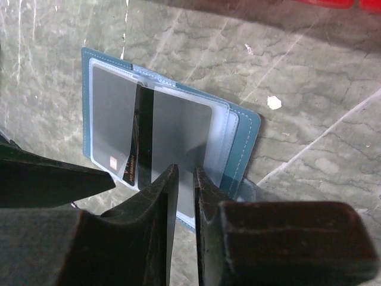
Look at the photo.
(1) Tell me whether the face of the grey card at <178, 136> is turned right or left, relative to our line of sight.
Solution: left
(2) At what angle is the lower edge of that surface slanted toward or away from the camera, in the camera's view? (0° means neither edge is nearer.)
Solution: away by 19 degrees
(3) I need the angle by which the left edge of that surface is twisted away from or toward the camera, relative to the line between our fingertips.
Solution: away by 31 degrees
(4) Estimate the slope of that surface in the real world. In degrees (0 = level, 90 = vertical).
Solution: 4 degrees
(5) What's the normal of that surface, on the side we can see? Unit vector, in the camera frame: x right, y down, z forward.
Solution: [-0.53, 0.30, -0.80]
